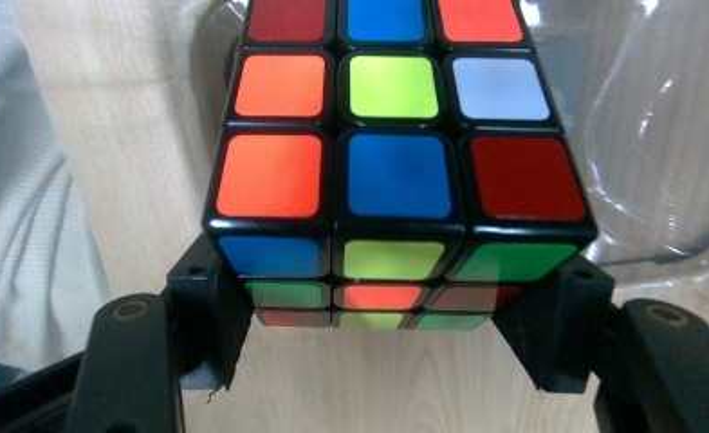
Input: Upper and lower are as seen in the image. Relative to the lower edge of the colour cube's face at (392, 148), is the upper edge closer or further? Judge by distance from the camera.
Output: further
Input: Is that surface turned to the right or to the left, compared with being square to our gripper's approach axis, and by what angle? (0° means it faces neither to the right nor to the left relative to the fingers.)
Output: 1° to the left
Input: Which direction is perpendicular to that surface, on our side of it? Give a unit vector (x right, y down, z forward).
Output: (0.05, -0.39, -0.92)
